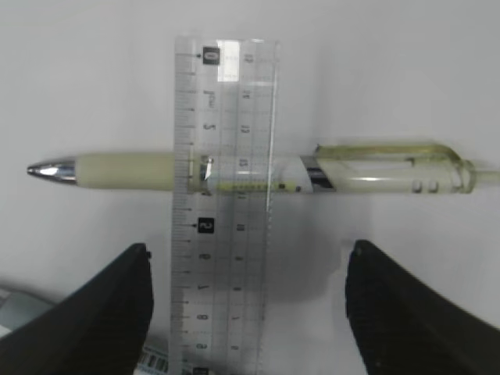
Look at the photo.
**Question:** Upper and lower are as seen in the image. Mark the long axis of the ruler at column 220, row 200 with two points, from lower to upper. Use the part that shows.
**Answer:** column 215, row 374 and column 225, row 38

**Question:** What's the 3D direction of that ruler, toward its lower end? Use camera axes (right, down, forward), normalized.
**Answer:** (-0.04, 0.98, 0.17)

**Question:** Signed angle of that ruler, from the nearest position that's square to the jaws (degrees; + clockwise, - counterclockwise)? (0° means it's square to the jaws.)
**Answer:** 2

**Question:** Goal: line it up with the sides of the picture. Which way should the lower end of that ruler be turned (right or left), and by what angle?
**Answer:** turn it right by 2 degrees

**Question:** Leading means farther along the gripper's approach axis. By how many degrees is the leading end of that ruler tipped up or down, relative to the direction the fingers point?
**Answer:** up by 73 degrees

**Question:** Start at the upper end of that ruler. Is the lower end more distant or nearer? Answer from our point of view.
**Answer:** more distant

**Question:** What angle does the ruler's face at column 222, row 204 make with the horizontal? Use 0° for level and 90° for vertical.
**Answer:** 4 degrees

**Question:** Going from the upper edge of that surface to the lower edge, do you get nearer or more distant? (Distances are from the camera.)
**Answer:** more distant

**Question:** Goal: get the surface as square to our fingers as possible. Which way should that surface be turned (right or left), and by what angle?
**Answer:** turn it left by 2 degrees

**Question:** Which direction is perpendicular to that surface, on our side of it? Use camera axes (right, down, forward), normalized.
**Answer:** (0.05, 0.17, -0.98)

